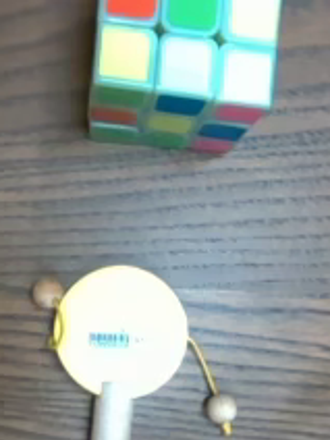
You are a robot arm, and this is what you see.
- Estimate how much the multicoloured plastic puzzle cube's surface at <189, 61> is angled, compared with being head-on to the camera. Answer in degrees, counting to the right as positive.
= 11
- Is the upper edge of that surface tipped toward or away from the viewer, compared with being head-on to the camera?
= Away from the viewer
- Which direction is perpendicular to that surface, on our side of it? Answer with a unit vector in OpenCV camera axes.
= x=0.15, y=-0.14, z=-0.98
